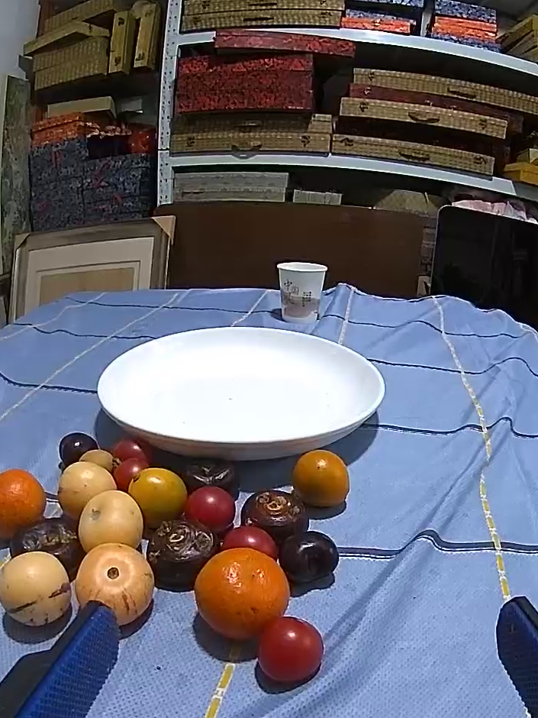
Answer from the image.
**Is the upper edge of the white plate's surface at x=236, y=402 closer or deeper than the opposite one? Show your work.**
Normal (right, down, forward): [0.03, -0.92, -0.39]
Result: Deeper.

